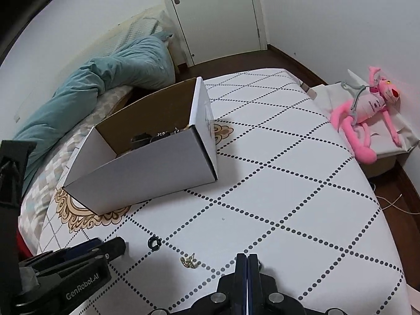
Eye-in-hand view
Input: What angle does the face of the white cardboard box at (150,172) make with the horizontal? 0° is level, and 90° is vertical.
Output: 89°
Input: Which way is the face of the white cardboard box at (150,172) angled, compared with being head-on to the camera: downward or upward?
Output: Down
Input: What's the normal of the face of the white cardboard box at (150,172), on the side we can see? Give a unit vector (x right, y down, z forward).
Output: x=0.05, y=0.69, z=-0.72
